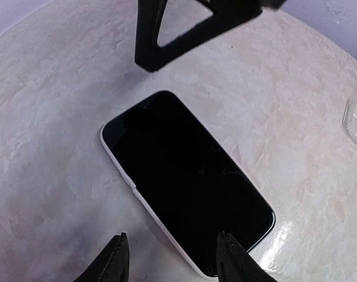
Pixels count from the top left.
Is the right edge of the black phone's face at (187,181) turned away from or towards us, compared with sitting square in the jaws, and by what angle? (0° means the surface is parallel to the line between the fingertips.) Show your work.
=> Normal (right, down, forward): [0.07, -0.44, -0.89]
Line between the fingertips: [1.00, -0.02, 0.04]
Result: 3° away.
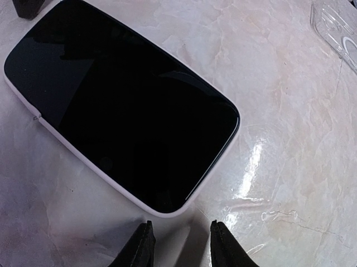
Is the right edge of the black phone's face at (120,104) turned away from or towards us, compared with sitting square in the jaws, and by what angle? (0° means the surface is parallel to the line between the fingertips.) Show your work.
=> Normal (right, down, forward): [0.11, -0.17, -0.98]
Line between the fingertips: [1.00, -0.02, -0.01]
Result: 7° away.
